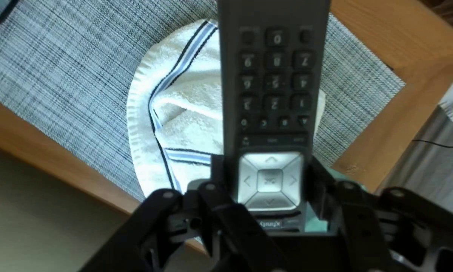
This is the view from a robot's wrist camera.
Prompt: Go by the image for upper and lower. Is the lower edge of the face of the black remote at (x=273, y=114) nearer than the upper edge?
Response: no

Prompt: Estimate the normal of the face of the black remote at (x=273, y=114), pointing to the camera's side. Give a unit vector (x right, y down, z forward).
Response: x=0.05, y=0.33, z=-0.94

